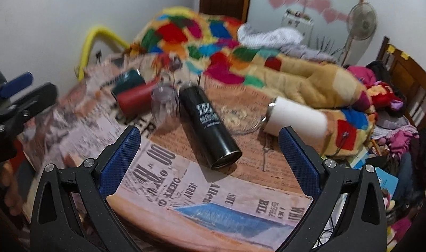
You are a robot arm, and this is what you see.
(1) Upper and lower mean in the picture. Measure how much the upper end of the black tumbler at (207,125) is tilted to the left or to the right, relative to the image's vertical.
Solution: 28° to the left
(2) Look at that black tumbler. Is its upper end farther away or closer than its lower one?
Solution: farther away
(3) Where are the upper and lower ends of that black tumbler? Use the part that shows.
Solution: (186,84) and (229,165)
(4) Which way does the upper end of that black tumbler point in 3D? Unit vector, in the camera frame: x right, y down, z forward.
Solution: x=-0.41, y=-0.76, z=0.50
